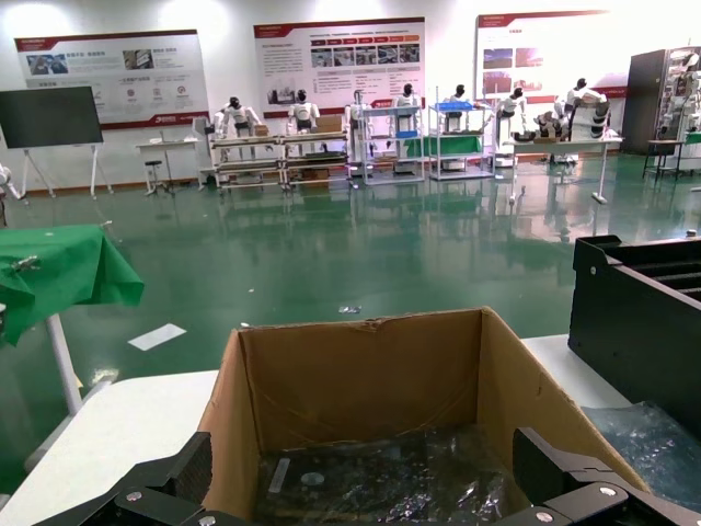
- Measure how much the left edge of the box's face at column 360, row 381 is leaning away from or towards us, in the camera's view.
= Towards us by 6 degrees.
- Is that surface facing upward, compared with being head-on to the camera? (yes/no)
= No.
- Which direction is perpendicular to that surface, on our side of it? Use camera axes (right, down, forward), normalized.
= x=0.06, y=0.34, z=-0.94
